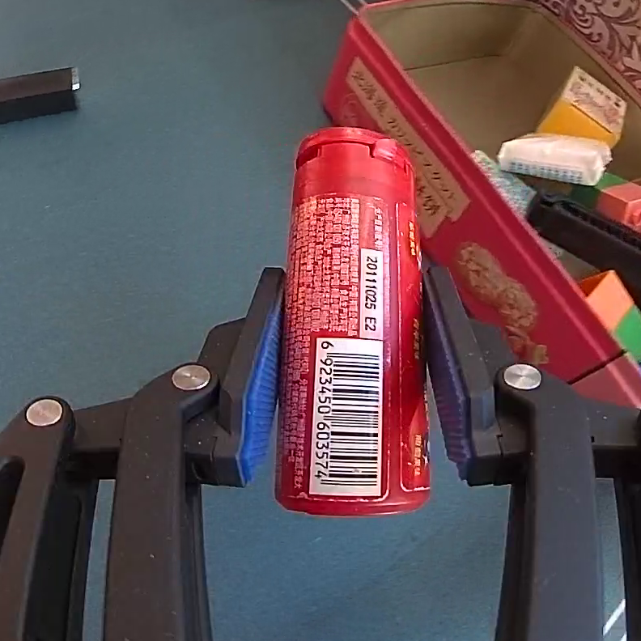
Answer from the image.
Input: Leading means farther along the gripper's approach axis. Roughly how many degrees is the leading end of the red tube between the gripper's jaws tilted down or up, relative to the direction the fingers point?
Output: Up by 41 degrees.
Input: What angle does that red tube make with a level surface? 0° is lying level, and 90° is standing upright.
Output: 7 degrees.
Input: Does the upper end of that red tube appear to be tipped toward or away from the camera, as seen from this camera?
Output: Away from the camera.
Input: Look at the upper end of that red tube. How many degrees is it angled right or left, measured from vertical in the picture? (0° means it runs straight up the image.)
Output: 0 degrees.
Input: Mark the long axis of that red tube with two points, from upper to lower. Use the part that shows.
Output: (353, 128) and (353, 515)
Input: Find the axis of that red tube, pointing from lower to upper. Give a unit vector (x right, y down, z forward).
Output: [0.03, -0.97, 0.26]
